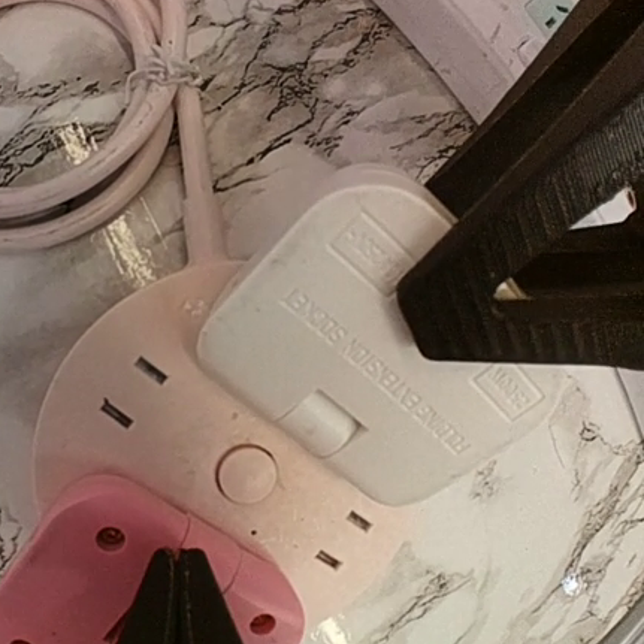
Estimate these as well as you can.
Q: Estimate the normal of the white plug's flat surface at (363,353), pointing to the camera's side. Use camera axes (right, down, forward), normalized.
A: [-0.08, 0.48, -0.87]
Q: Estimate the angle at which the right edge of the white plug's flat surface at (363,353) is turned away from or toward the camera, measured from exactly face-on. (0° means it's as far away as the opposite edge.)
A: Toward by 1 degree
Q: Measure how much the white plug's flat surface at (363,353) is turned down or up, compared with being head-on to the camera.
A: Down by 32 degrees
